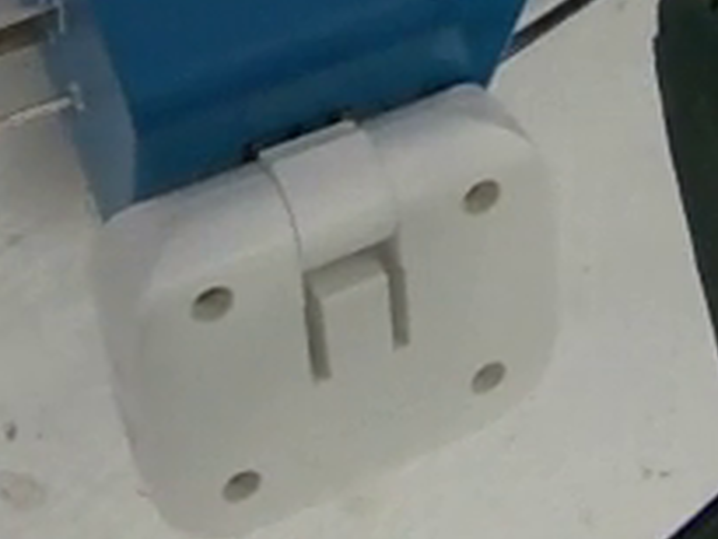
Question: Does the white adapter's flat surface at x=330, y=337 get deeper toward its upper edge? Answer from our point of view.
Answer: Nope.

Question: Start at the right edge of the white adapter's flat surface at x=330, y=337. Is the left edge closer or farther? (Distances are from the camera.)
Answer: Closer.

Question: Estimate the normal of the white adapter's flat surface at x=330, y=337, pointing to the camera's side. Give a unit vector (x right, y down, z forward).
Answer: (0.45, 0.60, -0.66)

